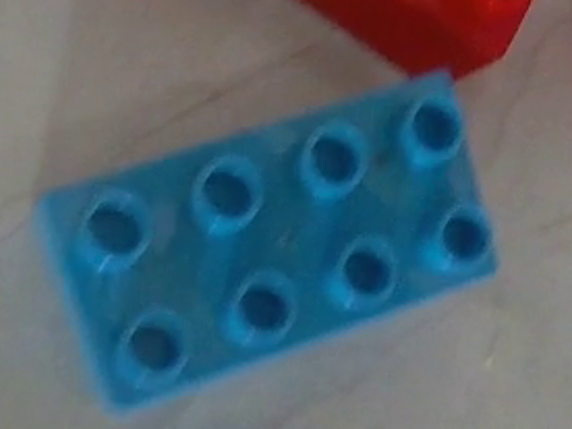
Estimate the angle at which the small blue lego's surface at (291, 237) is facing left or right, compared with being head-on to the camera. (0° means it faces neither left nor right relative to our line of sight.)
Right by 22 deg.
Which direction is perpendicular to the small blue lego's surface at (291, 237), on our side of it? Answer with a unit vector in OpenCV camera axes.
x=0.36, y=-0.13, z=-0.92
